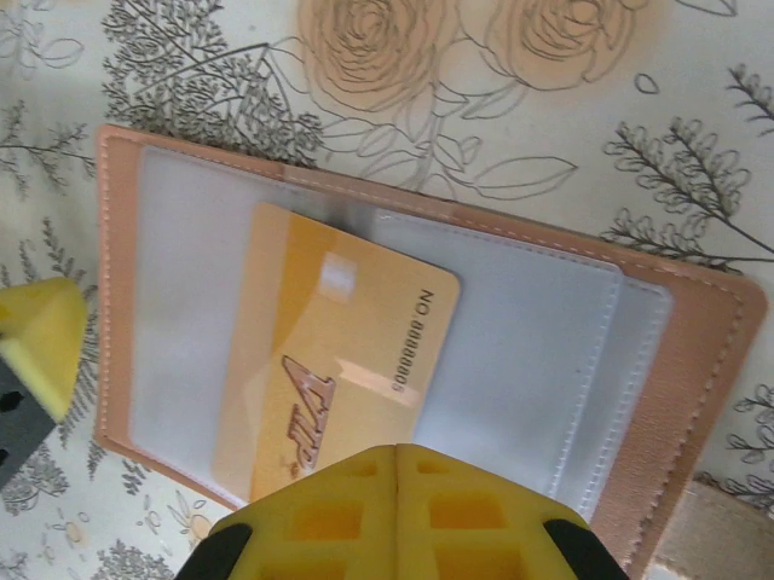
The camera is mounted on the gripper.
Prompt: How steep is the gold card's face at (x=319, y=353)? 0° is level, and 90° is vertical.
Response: 3°

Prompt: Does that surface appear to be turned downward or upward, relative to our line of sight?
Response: downward

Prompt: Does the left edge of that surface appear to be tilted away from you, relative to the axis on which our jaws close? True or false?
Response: true

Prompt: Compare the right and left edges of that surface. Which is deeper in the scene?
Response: the left edge

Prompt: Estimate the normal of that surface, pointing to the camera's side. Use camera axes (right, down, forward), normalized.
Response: [-0.38, 0.18, -0.91]

